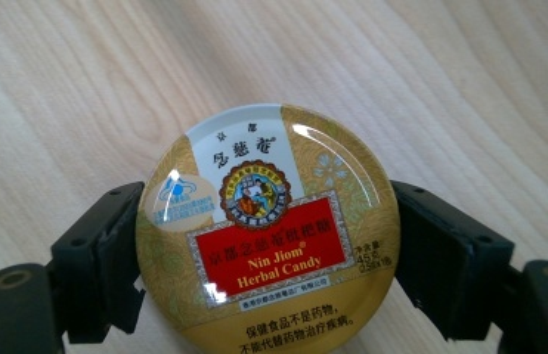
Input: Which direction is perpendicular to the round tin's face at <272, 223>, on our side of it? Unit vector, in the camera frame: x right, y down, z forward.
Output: (0.13, -0.01, -0.99)
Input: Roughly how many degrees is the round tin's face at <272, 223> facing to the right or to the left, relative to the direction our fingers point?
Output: 0 deg
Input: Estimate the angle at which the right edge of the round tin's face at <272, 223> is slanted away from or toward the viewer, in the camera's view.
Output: Away by 7 deg
